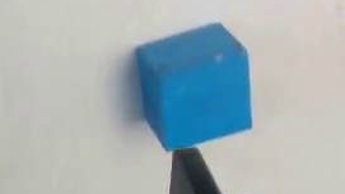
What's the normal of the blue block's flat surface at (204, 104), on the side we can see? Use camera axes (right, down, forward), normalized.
x=0.27, y=0.40, z=-0.87
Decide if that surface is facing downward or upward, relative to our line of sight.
Down
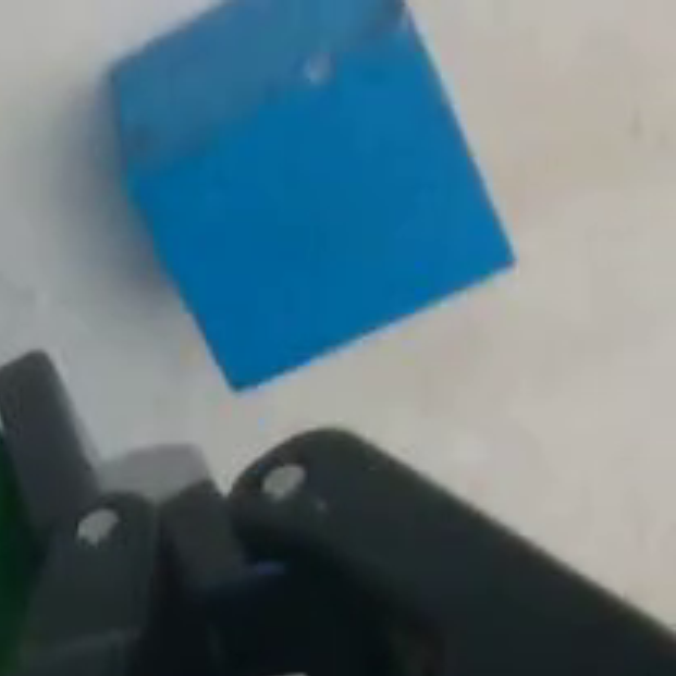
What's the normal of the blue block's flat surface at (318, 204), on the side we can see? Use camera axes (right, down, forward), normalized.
x=0.13, y=0.50, z=-0.86
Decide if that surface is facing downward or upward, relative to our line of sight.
Down
